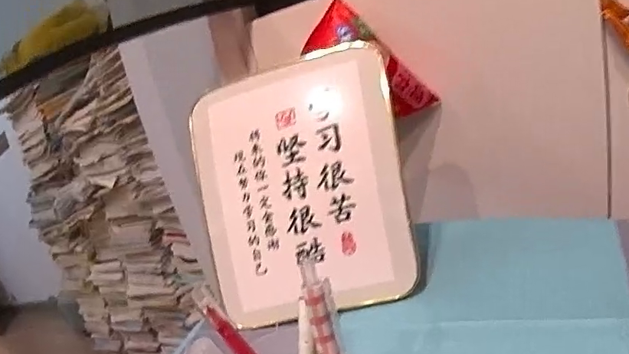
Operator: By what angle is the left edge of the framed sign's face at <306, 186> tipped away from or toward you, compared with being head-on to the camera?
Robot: 17° away
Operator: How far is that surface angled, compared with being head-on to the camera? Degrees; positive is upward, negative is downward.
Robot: 5
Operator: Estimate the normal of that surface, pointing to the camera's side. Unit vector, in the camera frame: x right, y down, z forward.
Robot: (-0.28, -0.10, -0.95)
